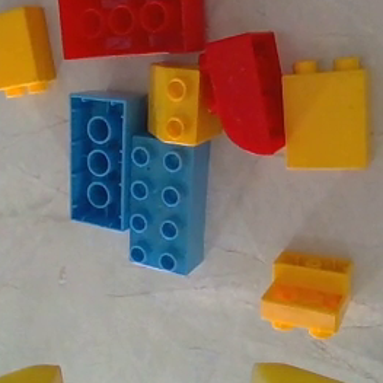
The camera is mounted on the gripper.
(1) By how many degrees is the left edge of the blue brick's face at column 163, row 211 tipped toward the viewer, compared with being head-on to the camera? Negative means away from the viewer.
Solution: -28
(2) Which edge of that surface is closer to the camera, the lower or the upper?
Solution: upper
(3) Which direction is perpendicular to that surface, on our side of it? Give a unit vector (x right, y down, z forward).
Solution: x=-0.41, y=0.22, z=-0.88
